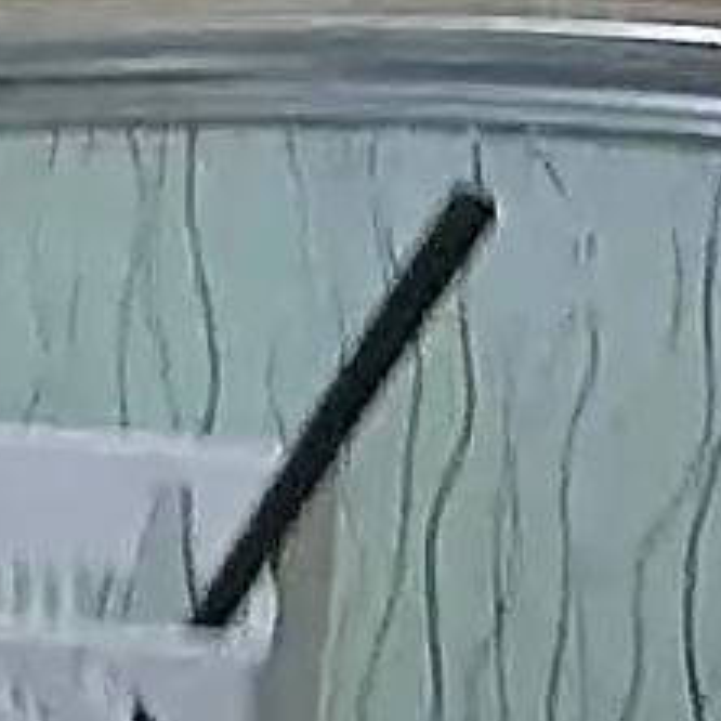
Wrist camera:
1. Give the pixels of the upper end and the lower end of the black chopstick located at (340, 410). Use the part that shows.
(484, 191) and (199, 633)
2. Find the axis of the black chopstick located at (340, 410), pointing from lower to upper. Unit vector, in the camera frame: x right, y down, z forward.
[0.45, -0.73, -0.52]
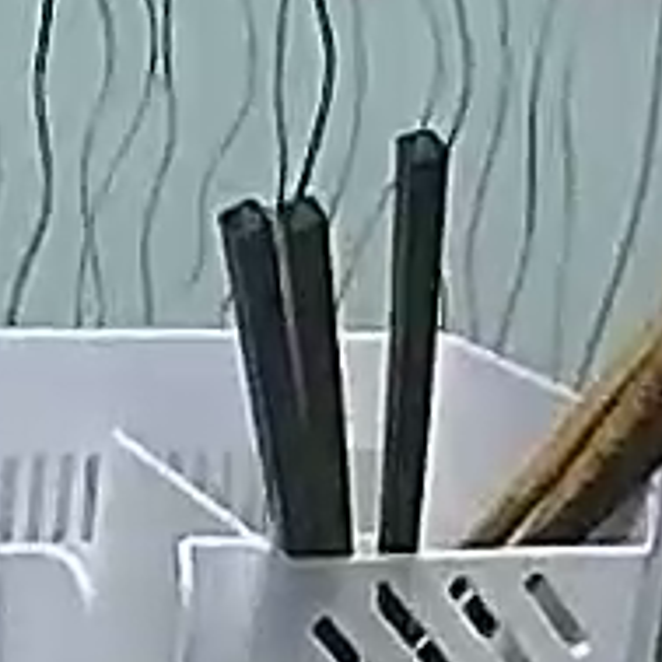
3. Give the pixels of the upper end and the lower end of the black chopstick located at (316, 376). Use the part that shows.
(303, 194) and (327, 558)
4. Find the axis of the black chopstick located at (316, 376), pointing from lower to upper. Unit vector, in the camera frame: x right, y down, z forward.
[-0.03, -0.65, -0.76]
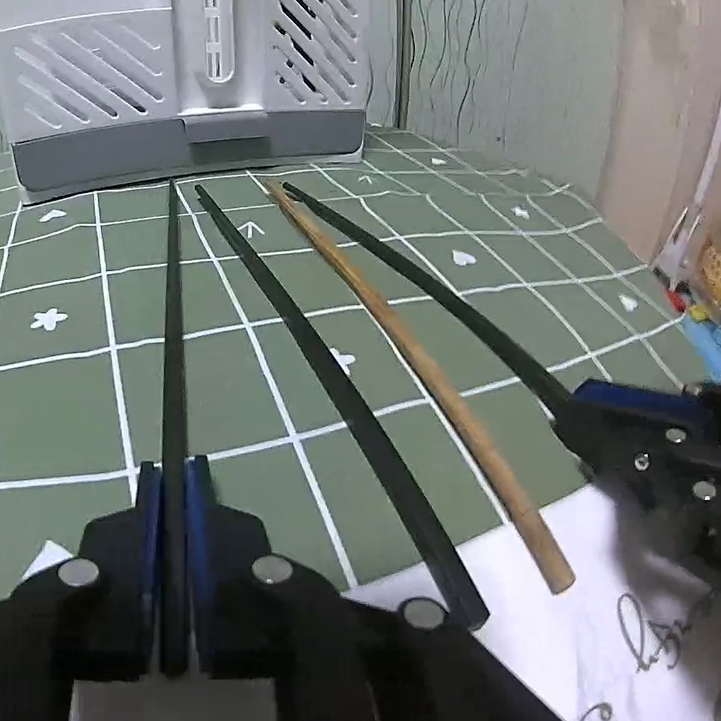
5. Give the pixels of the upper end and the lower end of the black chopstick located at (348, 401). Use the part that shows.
(194, 186) and (478, 627)
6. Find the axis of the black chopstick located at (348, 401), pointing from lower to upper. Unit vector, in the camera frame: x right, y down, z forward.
[-0.49, -0.65, 0.58]
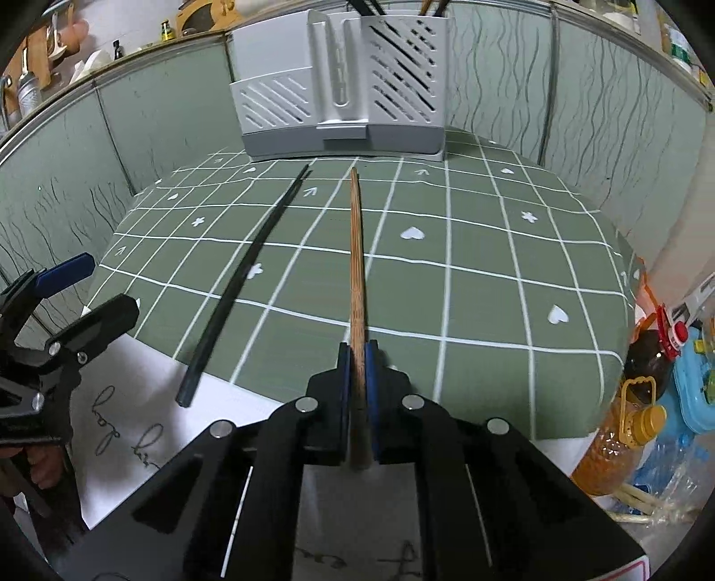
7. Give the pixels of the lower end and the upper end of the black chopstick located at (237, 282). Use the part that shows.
(181, 406) and (309, 165)
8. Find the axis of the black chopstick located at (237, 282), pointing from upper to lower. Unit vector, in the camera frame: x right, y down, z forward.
[-0.16, 0.77, -0.62]
